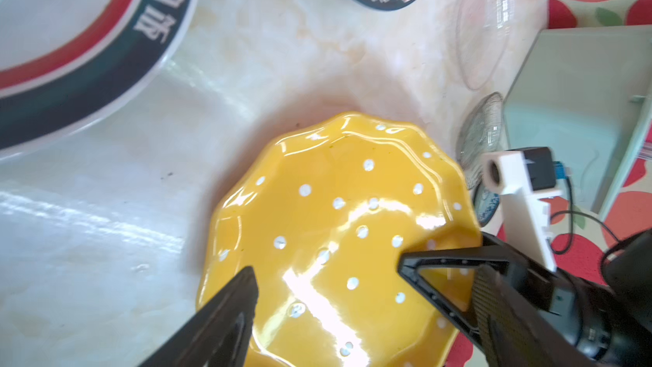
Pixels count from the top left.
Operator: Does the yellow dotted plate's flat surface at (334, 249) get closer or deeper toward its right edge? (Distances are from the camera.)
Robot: Deeper
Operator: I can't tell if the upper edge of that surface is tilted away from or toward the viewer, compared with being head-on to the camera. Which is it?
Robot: Toward
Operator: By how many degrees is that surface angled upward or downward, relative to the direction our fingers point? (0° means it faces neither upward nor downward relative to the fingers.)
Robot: Up by 23 degrees
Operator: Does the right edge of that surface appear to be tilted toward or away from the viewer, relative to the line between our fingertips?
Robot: Away
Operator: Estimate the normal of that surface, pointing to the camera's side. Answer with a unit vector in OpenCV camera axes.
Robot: [0.21, 0.23, -0.95]
